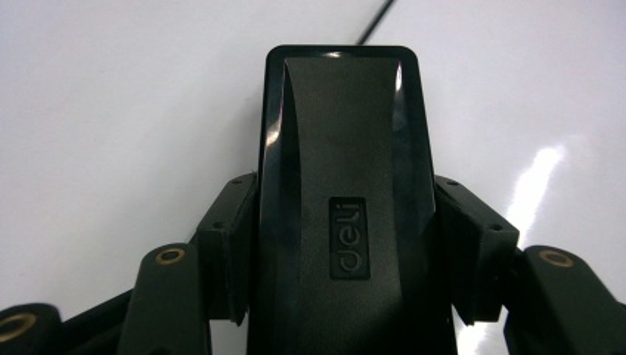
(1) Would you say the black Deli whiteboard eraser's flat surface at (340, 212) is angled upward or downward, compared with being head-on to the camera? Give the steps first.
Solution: Normal (right, down, forward): [0.03, -0.38, -0.92]
Result: Up
